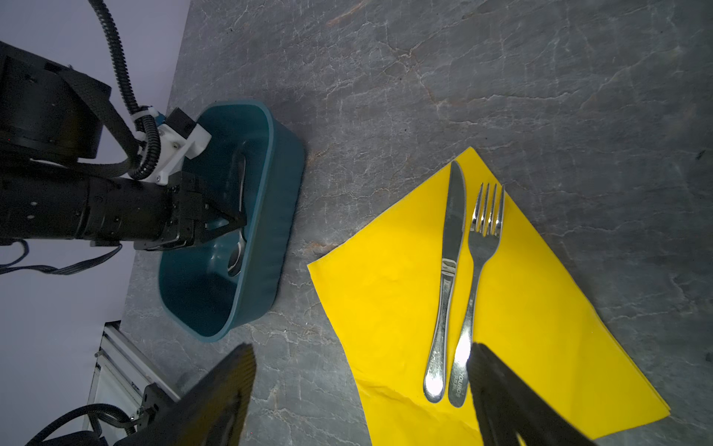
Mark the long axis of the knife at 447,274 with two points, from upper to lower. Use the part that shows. 461,161 and 433,402
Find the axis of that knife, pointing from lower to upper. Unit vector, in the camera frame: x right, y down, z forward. x=0.16, y=-0.99, z=0.06
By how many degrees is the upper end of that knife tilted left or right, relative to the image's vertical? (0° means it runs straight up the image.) 7° right
